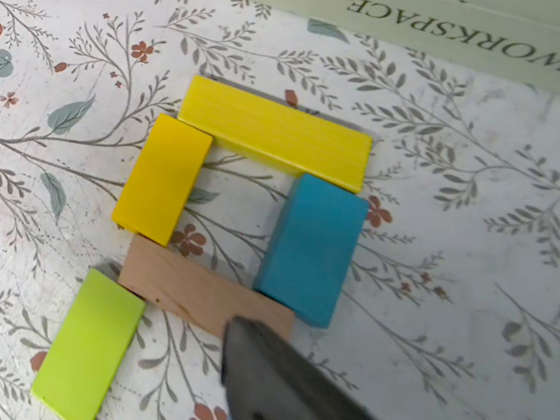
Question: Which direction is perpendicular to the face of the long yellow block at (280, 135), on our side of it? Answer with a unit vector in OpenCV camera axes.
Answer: [0.31, -0.21, -0.93]

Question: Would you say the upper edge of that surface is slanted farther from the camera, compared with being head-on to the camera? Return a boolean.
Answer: True

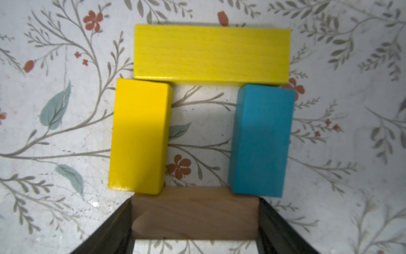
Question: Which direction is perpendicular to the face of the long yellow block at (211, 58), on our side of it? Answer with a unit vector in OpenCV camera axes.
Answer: [0.05, 0.07, -1.00]

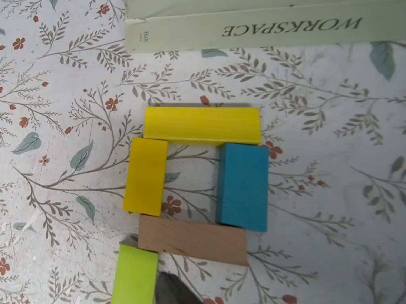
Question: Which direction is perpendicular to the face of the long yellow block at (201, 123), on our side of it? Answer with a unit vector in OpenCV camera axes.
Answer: [0.24, -0.27, -0.93]

